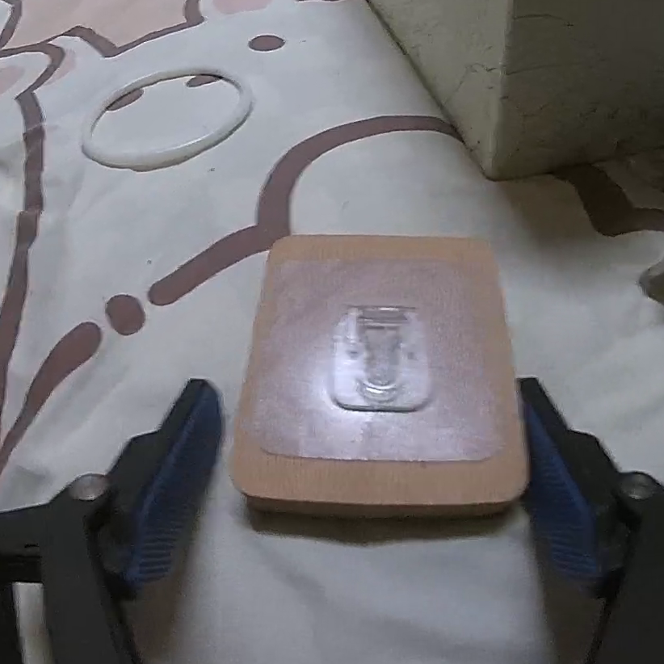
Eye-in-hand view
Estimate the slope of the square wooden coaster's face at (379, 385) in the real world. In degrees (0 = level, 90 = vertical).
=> 2°
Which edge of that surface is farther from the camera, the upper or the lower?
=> the upper edge
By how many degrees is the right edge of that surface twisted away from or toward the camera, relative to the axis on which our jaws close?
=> toward the camera by 3°
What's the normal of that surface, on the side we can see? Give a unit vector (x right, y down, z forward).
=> (-0.08, -0.53, -0.85)
